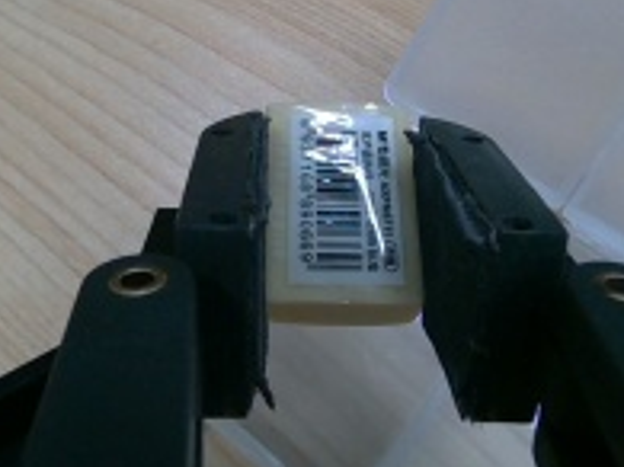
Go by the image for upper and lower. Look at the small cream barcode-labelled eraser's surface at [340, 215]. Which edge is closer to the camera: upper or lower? lower
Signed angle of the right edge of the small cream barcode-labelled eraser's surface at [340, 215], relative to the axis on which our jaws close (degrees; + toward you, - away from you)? -2
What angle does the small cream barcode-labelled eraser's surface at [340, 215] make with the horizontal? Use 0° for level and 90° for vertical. 3°
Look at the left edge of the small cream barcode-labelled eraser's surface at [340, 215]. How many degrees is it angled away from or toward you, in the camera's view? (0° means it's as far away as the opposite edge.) 8° toward
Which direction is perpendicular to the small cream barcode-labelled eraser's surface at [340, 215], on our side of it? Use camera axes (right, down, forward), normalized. [0.09, -0.39, -0.92]
